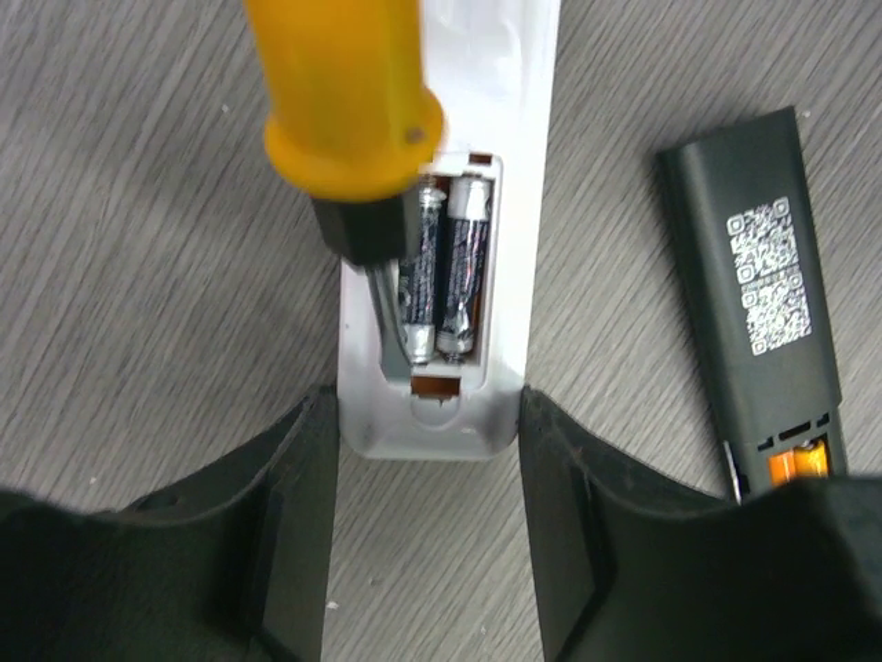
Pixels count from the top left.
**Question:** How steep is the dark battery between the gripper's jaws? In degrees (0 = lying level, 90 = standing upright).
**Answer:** 2 degrees

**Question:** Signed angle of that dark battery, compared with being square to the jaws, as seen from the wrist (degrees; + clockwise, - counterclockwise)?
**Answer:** 7

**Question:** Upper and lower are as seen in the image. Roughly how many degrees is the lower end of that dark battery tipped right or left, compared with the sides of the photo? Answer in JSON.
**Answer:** {"direction": "left", "degrees": 6}

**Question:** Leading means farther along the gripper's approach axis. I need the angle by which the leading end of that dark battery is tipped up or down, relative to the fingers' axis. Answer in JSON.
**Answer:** {"direction": "up", "degrees": 49}

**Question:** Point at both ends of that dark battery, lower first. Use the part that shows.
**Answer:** column 454, row 362 and column 474, row 175

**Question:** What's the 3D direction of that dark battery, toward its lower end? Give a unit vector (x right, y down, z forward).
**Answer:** [-0.10, 0.98, 0.15]

